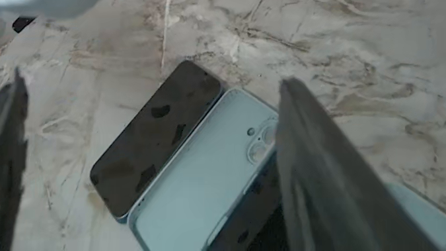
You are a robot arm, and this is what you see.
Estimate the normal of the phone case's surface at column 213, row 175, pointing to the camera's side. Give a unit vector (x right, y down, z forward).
x=-0.38, y=-0.56, z=-0.74

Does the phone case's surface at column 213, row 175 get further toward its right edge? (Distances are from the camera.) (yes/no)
No

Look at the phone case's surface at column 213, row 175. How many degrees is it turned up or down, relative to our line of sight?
Up by 34 deg

